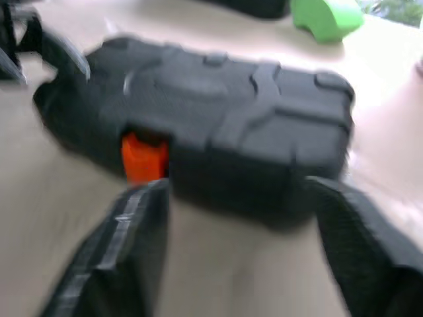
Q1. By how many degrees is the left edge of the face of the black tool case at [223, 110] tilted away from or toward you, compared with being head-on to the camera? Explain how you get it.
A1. Normal (right, down, forward): x=-0.03, y=-0.66, z=-0.75
Result: 0 deg.

